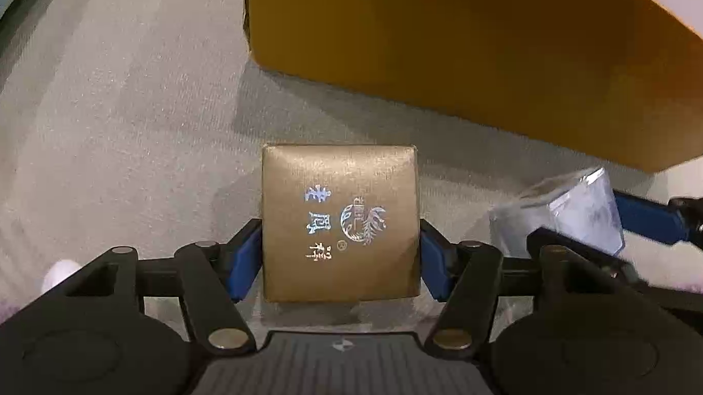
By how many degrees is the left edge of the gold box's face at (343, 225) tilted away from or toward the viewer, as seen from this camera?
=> toward by 4 deg
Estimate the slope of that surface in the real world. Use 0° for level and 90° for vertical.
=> 11 deg
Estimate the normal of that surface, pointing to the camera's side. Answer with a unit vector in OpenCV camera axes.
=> [0.09, -0.01, -1.00]
